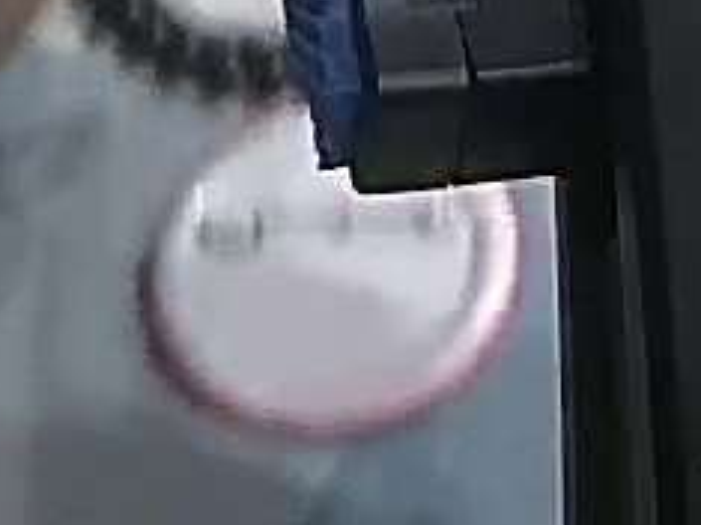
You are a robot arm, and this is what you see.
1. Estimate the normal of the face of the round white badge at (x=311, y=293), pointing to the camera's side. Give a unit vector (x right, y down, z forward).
(-0.20, -0.30, -0.93)
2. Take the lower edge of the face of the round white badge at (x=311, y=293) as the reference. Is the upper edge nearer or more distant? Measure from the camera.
More distant
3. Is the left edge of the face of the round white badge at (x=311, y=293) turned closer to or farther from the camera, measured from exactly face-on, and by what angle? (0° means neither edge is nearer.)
13° farther
